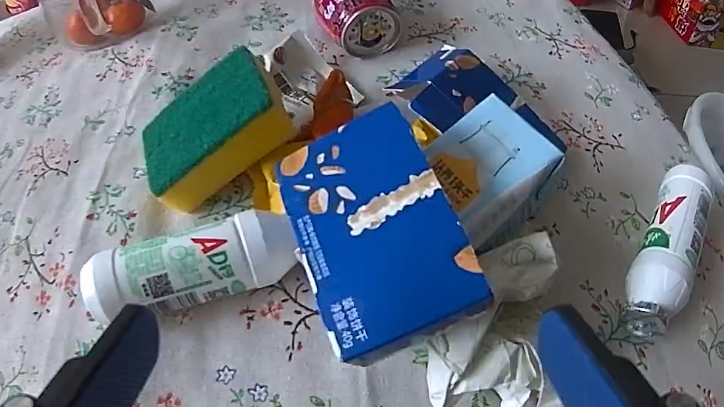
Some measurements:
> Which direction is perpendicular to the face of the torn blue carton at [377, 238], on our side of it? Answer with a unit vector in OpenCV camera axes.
[-0.32, -0.39, -0.86]
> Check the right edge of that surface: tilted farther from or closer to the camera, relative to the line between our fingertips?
Closer.
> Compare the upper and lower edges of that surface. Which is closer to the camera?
Lower.
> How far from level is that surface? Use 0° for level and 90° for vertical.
22°.
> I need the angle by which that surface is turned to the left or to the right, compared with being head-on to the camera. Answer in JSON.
{"direction": "left", "degrees": 18}
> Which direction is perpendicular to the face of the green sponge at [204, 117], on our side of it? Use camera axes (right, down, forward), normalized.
[-0.40, -0.35, -0.85]
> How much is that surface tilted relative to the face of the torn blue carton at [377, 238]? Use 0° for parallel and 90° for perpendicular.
5°.
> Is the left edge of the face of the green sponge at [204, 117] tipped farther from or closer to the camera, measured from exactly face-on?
Farther.
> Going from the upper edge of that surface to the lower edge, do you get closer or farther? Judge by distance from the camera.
Closer.
